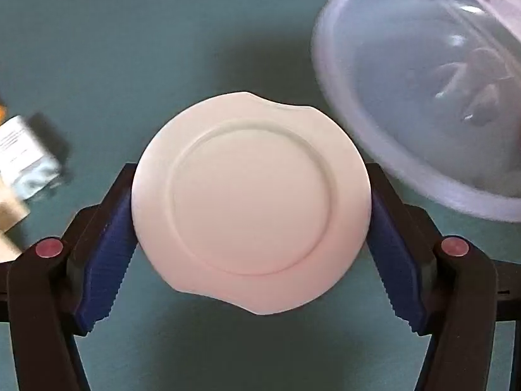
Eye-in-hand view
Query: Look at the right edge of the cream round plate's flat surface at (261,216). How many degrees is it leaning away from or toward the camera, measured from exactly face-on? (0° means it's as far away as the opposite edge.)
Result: 2 degrees away
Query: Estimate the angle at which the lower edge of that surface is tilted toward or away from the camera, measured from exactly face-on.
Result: 10 degrees toward
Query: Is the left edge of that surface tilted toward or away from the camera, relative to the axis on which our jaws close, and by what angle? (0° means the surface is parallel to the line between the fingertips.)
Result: 1 degree toward
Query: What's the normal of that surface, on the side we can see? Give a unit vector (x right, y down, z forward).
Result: [0.04, -0.22, -0.98]
